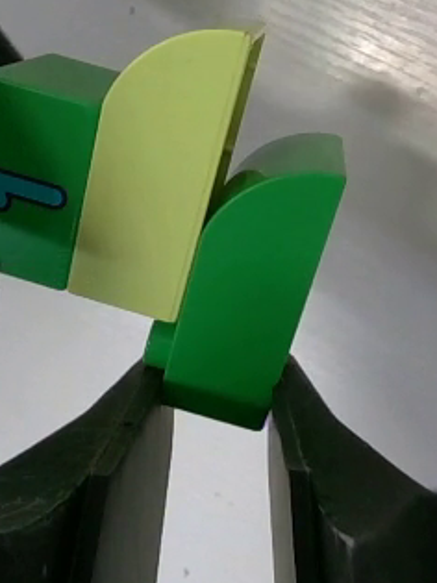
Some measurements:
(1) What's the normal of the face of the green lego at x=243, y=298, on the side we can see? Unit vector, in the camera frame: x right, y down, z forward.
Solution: x=-0.11, y=0.41, z=-0.90
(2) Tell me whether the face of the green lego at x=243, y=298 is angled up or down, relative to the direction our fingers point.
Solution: Up.
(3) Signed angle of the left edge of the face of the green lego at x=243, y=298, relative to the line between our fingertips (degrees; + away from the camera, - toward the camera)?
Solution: 4
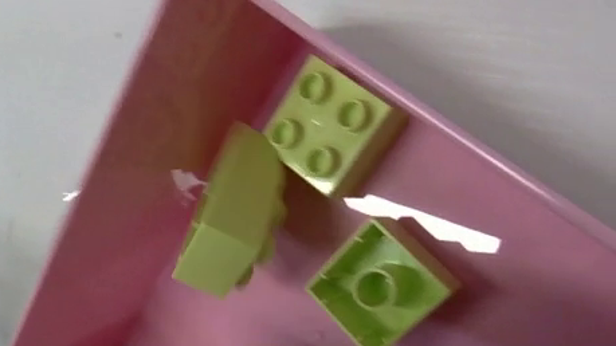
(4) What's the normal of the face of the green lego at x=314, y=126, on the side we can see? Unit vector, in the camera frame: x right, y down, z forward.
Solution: x=-0.38, y=-0.04, z=-0.92
